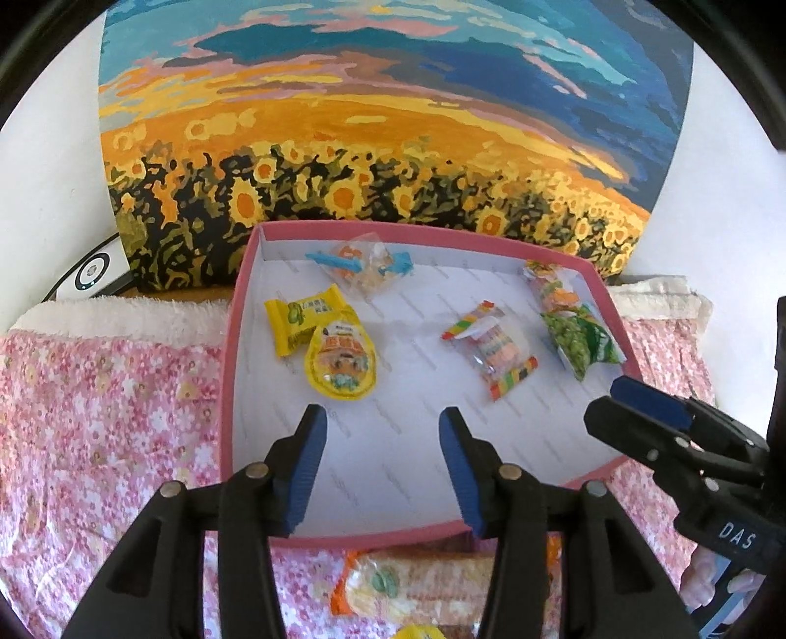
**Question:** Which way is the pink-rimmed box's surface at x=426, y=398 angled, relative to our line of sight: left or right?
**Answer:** right

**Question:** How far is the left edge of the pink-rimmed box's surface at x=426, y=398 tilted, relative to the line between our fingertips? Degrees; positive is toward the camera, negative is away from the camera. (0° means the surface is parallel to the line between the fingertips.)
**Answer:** 11

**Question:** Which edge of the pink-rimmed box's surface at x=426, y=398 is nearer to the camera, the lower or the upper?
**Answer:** lower

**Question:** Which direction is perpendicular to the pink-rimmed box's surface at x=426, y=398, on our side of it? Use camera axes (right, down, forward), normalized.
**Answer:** [0.24, -0.50, -0.83]

